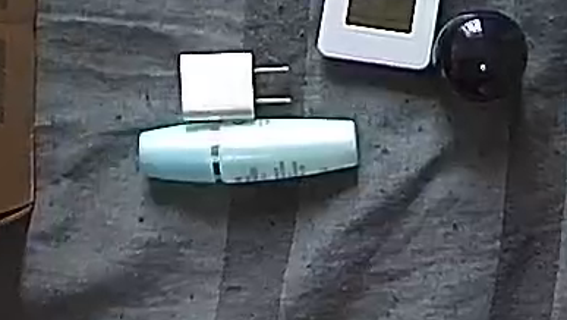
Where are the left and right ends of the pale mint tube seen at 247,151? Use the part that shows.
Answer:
137,155 and 357,143
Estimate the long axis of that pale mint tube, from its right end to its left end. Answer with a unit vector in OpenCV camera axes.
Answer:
[-1.00, 0.07, 0.04]
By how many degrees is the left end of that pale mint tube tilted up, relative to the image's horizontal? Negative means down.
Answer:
-3
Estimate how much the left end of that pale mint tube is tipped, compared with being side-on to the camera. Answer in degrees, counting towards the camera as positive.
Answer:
-4
